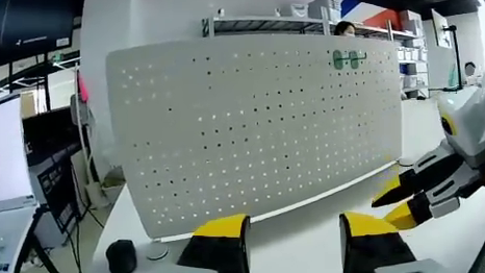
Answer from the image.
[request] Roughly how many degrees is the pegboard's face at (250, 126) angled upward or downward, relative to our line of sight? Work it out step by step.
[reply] Normal (right, down, forward): (0.25, 0.18, -0.95)
Result: 8 degrees down
